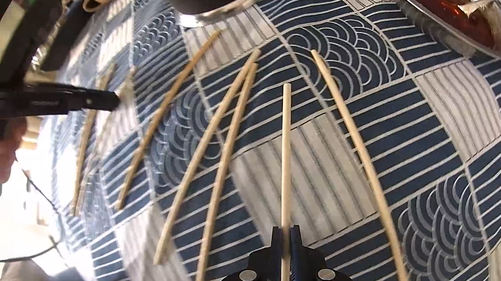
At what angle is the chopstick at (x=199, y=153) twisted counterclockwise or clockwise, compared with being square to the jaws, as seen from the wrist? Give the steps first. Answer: Ends: upper (x=258, y=49); lower (x=156, y=264)
Axis, lower to upper (right, down, forward): x=0.46, y=-0.89, z=0.05
Fingers: x=0.14, y=-0.08, z=0.99
Result: 28 deg clockwise.
